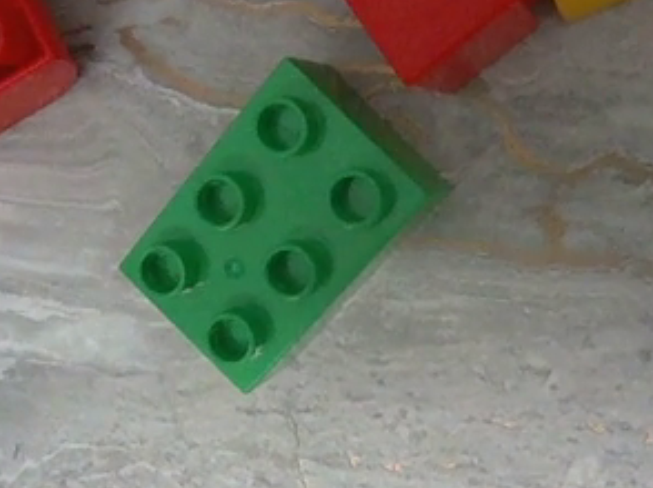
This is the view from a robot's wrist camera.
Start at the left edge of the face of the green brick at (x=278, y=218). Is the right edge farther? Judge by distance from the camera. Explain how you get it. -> Normal (right, down, forward): (-0.34, 0.12, -0.93)
Result: no
